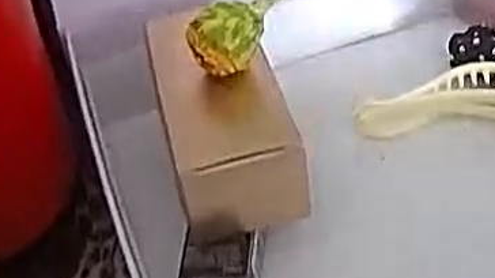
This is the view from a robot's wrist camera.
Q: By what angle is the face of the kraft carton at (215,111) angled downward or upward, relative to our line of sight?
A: Up by 51°
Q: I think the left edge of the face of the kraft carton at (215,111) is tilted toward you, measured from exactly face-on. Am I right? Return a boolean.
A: False
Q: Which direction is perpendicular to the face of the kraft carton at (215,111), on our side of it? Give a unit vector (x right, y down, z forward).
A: x=-0.13, y=-0.75, z=-0.65
